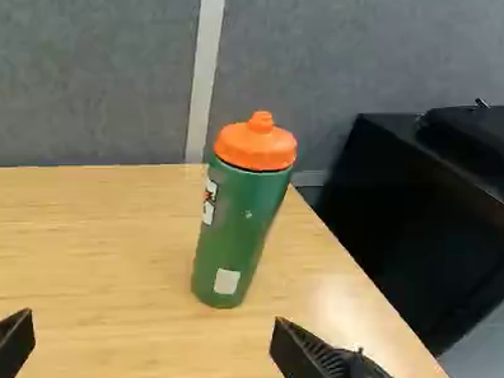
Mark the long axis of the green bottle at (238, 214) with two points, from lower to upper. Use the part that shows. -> (212, 306) and (266, 111)
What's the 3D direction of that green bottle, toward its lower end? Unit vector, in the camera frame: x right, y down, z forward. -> x=-0.22, y=0.87, z=0.44
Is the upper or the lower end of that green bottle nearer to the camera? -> The upper end.
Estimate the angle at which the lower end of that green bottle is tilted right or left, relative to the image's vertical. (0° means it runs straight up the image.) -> Left by 16 degrees.
